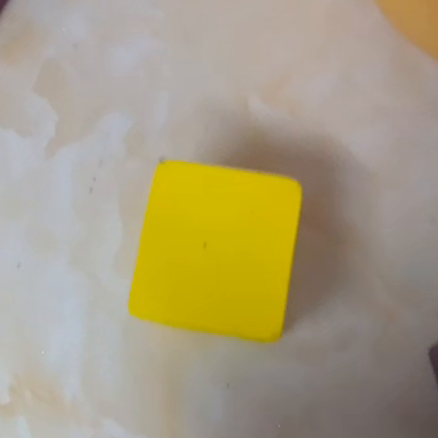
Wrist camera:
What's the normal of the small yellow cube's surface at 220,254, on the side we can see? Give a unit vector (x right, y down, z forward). x=-0.06, y=-0.19, z=-0.98
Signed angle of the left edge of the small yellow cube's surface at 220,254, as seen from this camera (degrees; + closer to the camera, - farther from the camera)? -3
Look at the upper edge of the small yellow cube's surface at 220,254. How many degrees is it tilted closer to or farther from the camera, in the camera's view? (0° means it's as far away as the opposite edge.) Farther by 8 degrees
